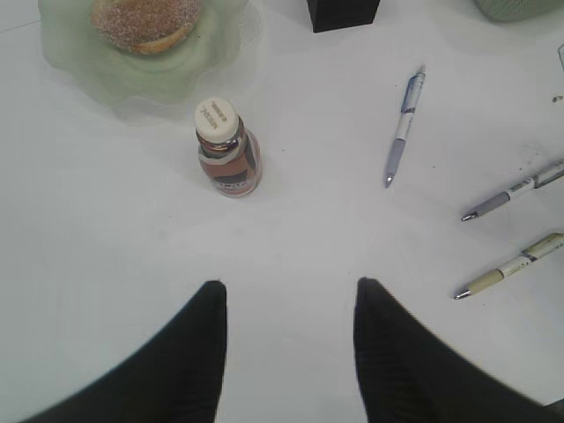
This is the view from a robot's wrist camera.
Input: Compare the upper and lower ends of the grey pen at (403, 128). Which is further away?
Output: The upper end
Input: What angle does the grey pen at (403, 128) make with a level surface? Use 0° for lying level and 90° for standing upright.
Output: 0 degrees
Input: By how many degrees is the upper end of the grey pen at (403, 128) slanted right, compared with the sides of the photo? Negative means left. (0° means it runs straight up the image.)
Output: 16
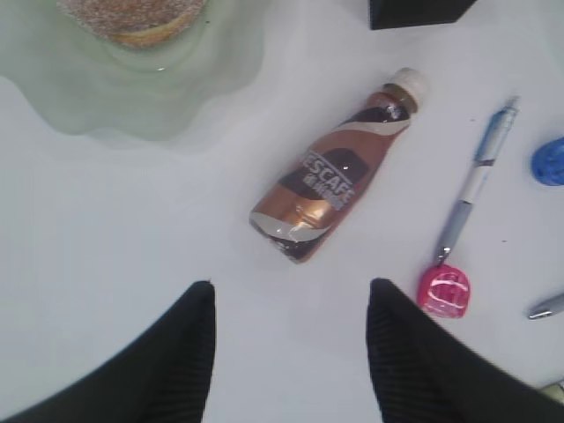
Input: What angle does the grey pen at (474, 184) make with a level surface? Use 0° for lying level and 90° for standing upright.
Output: 0 degrees
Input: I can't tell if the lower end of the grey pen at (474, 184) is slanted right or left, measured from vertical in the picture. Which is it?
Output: Left
